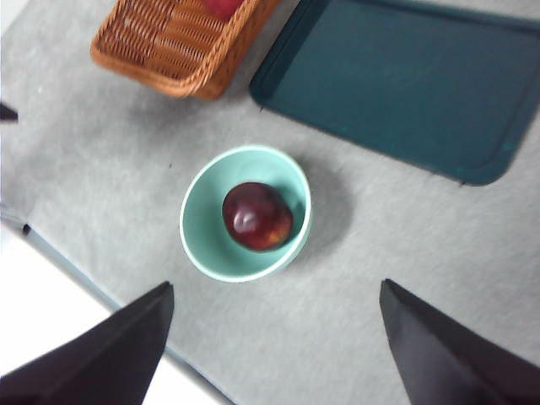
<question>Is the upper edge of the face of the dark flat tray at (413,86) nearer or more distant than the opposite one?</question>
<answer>more distant</answer>
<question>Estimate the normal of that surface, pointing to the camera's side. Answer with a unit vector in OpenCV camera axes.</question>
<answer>[-0.36, -0.33, -0.87]</answer>
